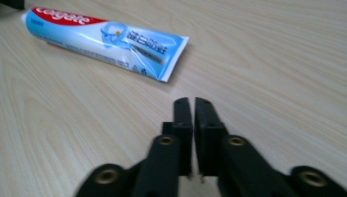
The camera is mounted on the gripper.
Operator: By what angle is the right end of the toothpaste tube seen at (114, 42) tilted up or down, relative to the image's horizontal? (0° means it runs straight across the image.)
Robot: 16° down
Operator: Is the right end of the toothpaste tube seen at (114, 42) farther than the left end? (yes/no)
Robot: no
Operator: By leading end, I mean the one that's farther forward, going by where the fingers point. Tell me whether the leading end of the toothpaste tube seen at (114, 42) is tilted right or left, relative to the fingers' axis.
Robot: left
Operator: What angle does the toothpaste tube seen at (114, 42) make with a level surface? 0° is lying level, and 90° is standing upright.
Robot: 7°
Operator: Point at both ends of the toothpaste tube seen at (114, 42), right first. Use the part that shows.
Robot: (182, 62) and (22, 17)
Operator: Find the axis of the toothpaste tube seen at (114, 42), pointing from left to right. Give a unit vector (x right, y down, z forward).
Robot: [0.94, 0.30, -0.17]
